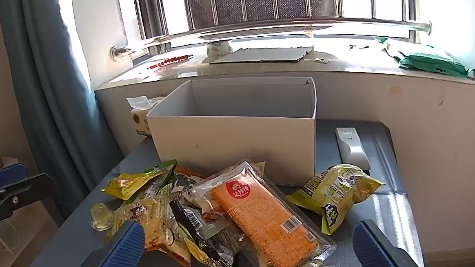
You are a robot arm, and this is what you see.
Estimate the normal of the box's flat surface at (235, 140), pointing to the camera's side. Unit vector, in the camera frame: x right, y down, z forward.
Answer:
[-0.34, 0.48, -0.80]
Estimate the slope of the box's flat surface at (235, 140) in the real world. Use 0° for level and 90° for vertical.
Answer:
90 deg
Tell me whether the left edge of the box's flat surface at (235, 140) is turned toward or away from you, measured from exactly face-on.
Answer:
away from me
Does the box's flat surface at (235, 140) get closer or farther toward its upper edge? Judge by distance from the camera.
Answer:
closer
